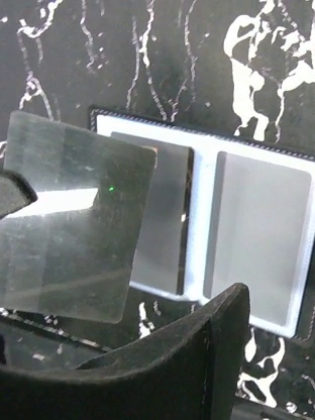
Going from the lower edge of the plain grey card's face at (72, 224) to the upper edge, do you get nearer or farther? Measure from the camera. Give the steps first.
Normal (right, down, forward): [-0.02, 0.20, -0.98]
Result: Nearer
